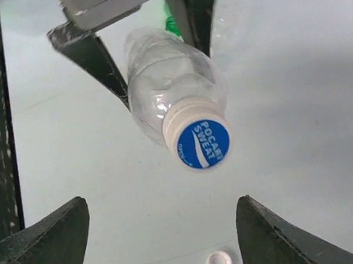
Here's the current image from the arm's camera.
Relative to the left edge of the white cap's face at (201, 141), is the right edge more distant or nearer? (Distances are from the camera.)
more distant
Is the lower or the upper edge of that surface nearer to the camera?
the upper edge
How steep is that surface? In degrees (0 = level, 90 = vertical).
42°
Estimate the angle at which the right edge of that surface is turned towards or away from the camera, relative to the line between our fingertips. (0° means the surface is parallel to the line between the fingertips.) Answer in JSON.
{"direction": "away", "degrees": 6}
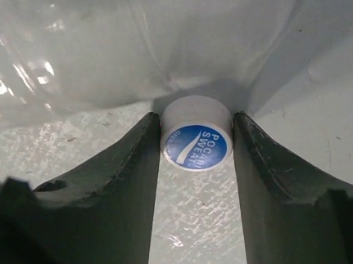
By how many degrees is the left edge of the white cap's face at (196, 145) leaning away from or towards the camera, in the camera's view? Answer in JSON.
{"direction": "none", "degrees": 0}
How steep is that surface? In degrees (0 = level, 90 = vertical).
3°
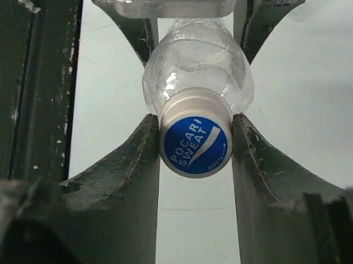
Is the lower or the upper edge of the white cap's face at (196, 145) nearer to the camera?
the upper edge
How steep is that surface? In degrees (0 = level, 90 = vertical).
34°
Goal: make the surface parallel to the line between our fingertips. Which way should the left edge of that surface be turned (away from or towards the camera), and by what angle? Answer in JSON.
{"turn": "away", "degrees": 3}
